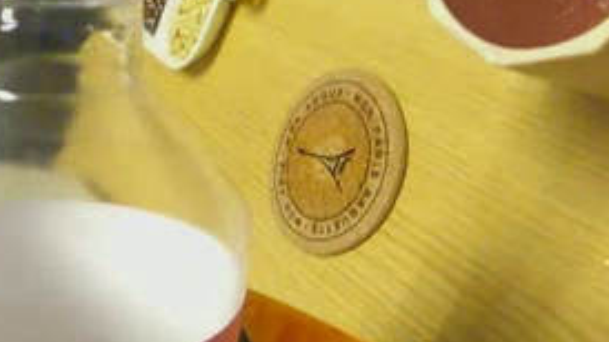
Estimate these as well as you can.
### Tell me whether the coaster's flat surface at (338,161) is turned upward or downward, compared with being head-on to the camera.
upward

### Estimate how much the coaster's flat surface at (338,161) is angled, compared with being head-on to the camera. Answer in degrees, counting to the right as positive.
-46

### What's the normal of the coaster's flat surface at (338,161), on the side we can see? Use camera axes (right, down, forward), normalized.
(-0.74, -0.13, -0.66)

